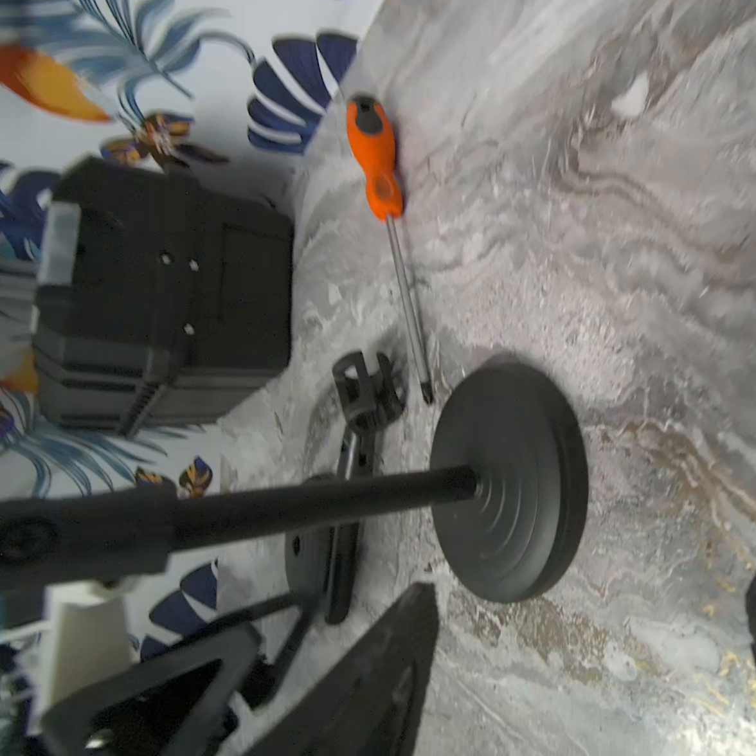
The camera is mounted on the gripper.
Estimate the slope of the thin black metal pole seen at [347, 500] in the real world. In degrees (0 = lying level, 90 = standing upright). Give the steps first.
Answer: Ends: left [172, 529]; right [477, 479]
Axis, right to left (right, down, forward): [-0.86, -0.07, -0.51]
Up: [-0.92, -0.08, -0.39]
Result: 82 degrees.
